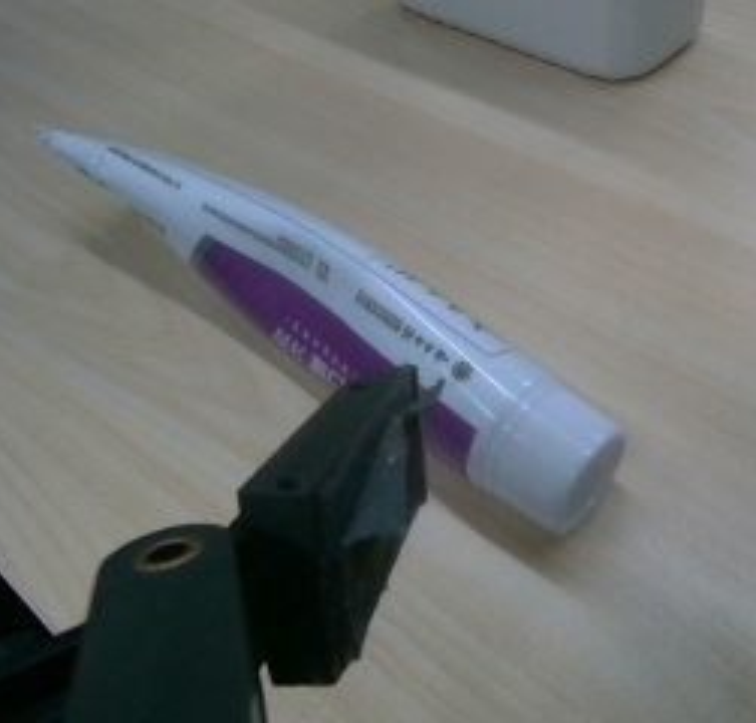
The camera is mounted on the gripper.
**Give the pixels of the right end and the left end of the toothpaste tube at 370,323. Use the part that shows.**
613,483 and 55,116

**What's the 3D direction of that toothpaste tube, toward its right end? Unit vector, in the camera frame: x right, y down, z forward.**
x=0.67, y=0.48, z=-0.57

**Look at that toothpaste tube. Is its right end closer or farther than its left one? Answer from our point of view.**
closer

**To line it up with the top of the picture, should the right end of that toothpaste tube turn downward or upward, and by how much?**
turn it up by 33 degrees

